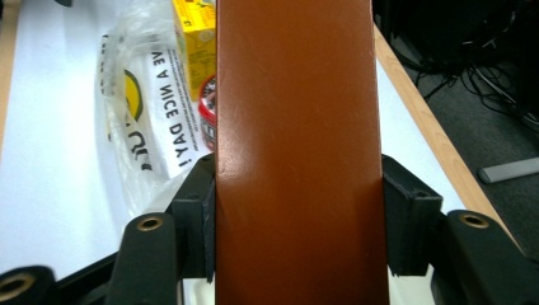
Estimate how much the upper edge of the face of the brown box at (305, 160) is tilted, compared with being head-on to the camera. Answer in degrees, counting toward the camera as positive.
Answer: -3
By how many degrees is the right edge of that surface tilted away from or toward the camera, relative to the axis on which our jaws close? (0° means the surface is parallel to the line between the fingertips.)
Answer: Away by 1°
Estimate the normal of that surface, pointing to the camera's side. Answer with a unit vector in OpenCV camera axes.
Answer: (0.03, -0.08, -1.00)
